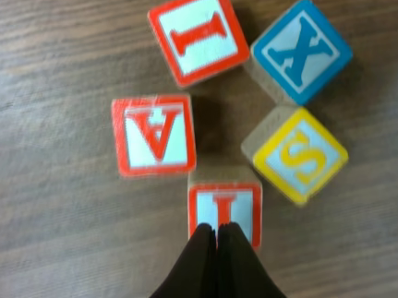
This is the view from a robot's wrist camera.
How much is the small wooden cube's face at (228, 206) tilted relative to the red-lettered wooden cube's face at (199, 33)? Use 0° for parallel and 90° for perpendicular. 2 degrees
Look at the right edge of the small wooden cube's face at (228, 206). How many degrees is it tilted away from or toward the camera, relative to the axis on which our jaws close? away from the camera by 5 degrees
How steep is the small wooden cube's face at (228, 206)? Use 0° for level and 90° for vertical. 3 degrees
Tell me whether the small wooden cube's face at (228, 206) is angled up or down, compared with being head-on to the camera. down
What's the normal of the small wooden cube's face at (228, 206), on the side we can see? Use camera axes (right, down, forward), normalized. x=0.02, y=0.24, z=-0.97
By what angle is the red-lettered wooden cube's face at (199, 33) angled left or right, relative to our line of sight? right by 1 degree
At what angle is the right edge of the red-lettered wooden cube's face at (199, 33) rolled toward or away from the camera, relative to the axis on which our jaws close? away from the camera by 4 degrees
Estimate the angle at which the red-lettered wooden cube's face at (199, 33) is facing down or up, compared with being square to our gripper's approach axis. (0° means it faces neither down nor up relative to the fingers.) up by 18 degrees
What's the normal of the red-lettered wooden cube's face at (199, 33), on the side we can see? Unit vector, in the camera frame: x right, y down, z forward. x=0.01, y=0.20, z=-0.98
